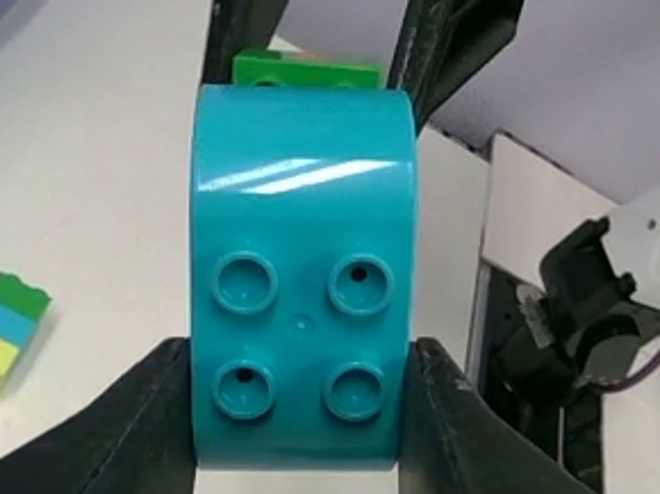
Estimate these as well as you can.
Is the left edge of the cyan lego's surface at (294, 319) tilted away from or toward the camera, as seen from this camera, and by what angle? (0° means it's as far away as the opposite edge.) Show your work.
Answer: Normal (right, down, forward): (0.08, 0.24, -0.97)
Result: 2° toward the camera.
